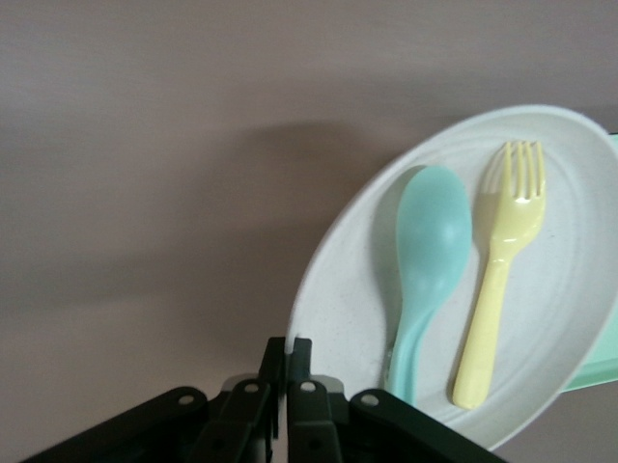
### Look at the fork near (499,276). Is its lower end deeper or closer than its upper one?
Deeper.

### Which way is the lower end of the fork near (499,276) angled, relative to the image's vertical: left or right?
Left.

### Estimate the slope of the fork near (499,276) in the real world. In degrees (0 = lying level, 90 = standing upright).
3 degrees.

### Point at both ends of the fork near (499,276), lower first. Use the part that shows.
(465,409) and (534,141)

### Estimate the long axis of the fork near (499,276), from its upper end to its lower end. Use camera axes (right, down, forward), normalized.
(-0.04, 0.93, 0.36)

